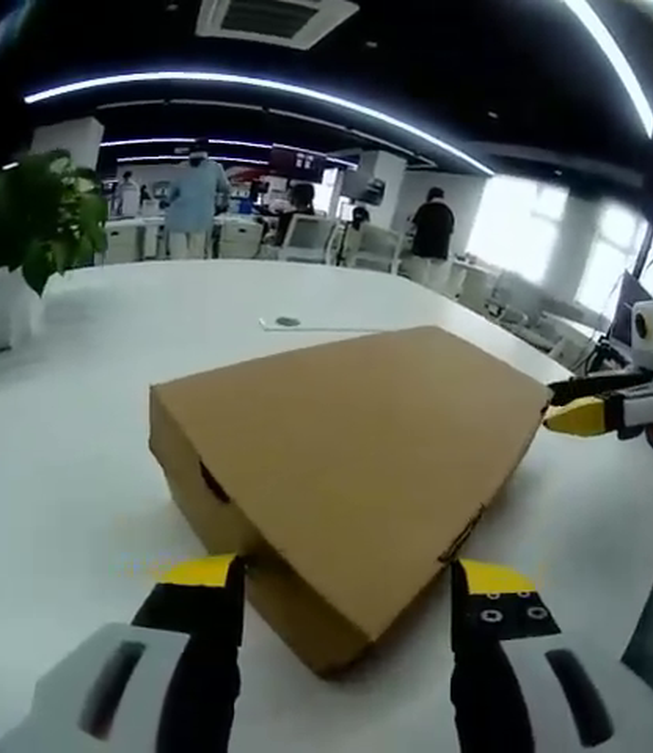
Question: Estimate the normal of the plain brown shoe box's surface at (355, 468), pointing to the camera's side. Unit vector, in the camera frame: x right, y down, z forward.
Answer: [0.18, -0.85, -0.49]

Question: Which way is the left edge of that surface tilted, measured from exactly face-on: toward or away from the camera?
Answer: Toward.

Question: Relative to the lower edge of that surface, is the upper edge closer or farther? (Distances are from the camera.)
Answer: Farther.

